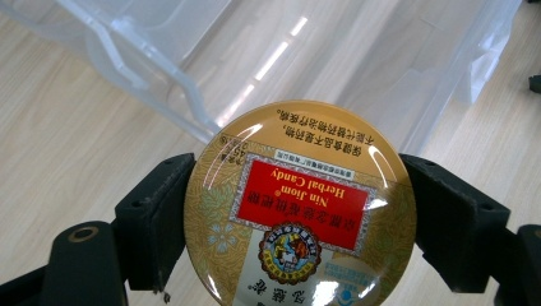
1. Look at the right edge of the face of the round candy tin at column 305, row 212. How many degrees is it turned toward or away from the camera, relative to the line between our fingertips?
0°.
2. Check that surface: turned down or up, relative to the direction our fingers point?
Up.
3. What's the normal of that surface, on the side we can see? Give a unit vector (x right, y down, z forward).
x=0.00, y=-0.08, z=-1.00
